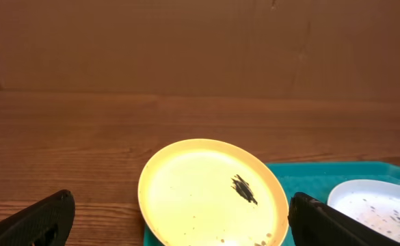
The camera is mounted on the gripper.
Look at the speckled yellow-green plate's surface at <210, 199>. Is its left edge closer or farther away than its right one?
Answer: closer
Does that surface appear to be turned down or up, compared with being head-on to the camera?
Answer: up
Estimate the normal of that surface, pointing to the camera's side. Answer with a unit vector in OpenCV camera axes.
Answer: (0.16, -0.79, -0.59)
